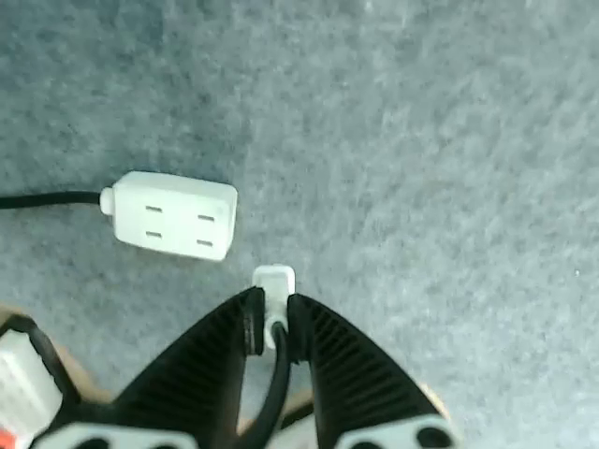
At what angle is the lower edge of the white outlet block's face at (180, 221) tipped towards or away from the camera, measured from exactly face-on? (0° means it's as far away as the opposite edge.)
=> Away by 27 degrees
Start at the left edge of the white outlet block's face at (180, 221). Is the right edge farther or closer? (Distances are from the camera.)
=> Closer
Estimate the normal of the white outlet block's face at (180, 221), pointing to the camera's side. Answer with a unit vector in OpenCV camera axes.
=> (-0.07, 0.43, -0.90)
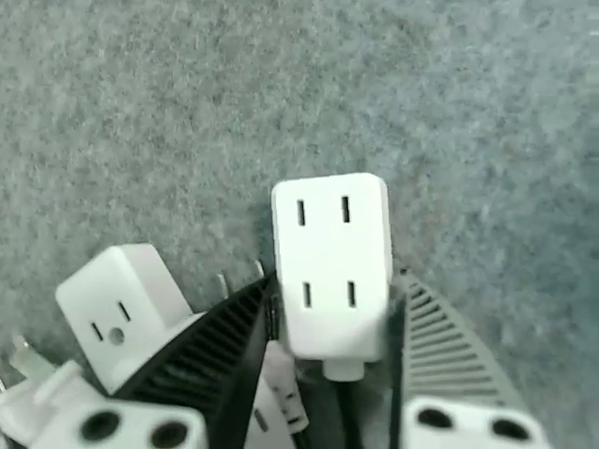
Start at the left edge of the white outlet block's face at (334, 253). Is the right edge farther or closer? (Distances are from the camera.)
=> Closer
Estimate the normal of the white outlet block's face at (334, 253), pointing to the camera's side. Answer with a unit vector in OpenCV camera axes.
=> (-0.27, 0.10, -0.96)
